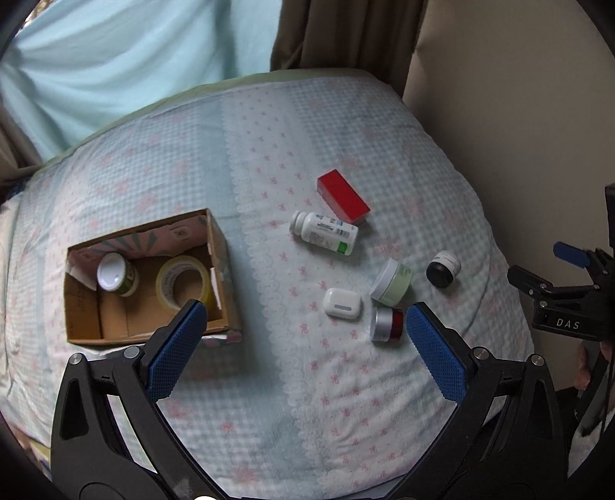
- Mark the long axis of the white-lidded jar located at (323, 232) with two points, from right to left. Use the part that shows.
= (354, 244) and (291, 219)
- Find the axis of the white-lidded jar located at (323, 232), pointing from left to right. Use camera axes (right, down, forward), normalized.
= [0.92, 0.38, -0.14]
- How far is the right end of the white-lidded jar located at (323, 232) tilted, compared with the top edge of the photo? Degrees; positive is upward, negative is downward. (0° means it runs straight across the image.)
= -22
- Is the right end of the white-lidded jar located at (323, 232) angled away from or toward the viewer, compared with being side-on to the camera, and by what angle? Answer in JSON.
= {"direction": "toward", "degrees": 6}
